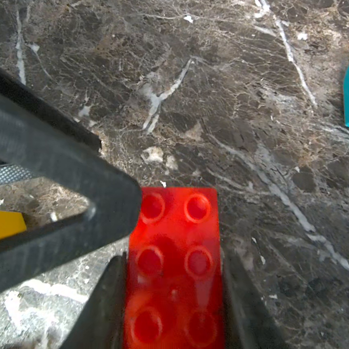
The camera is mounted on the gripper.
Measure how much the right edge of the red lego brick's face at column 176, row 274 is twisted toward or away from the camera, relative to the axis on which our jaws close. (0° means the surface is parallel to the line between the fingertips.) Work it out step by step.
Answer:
Normal (right, down, forward): (0.04, -0.35, -0.93)
Line between the fingertips: (1.00, 0.01, 0.01)
Result: 2° away
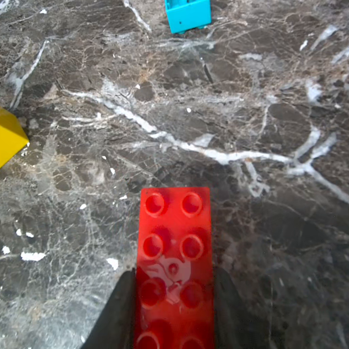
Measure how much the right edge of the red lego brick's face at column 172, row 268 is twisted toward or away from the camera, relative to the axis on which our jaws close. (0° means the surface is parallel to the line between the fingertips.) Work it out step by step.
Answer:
Normal (right, down, forward): (-0.05, -0.29, -0.96)
Line between the fingertips: (1.00, 0.01, 0.01)
Result: 4° toward
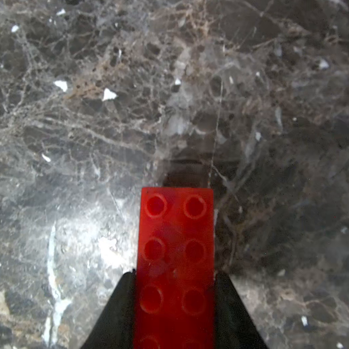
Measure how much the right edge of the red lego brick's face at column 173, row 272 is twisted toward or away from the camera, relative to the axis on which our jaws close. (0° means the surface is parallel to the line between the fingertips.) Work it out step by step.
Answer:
Normal (right, down, forward): (0.05, -0.24, -0.97)
Line between the fingertips: (1.00, 0.01, 0.01)
Result: 2° away
